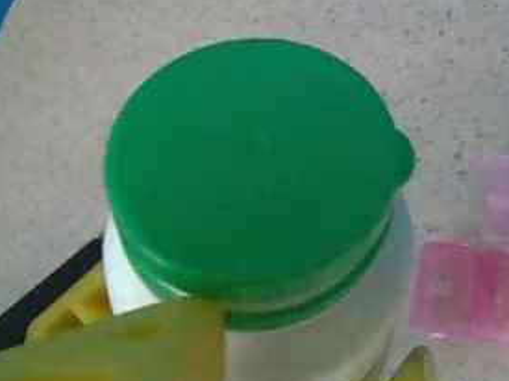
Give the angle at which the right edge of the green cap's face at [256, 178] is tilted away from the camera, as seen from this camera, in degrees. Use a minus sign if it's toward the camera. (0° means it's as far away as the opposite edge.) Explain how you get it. Normal (right, down, forward): x=-0.08, y=-0.42, z=-0.90
Result: -5
